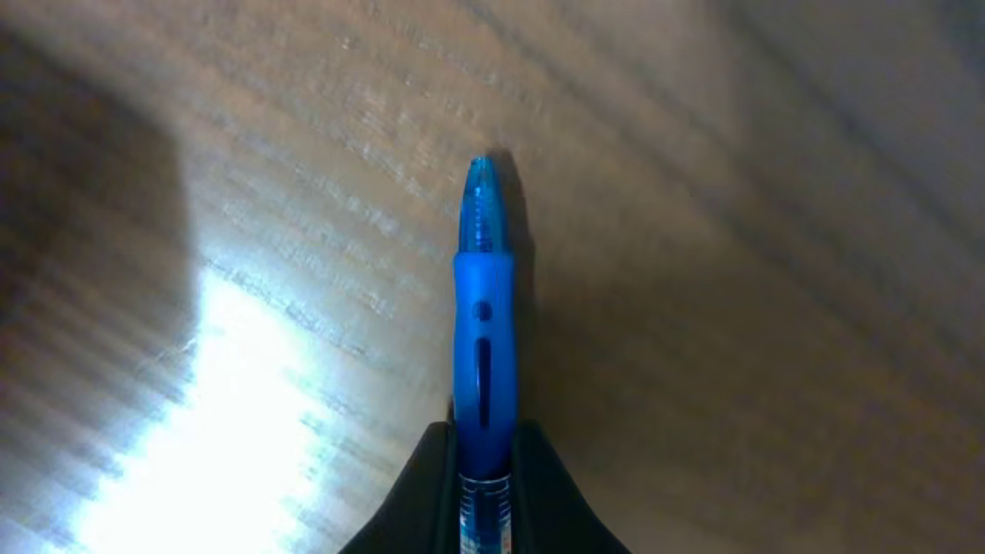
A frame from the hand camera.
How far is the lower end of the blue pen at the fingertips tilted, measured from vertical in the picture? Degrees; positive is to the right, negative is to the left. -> 1
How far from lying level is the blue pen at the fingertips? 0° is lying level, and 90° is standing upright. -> 9°.
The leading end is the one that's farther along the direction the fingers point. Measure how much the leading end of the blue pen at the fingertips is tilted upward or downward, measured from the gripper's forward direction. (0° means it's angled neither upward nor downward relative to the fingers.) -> 63° upward.
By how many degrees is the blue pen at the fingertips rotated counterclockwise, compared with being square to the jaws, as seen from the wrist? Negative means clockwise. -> 1
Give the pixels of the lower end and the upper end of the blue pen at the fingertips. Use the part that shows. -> (486,552) and (481,157)
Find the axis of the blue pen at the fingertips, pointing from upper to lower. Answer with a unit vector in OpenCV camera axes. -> [0.01, 1.00, -0.03]
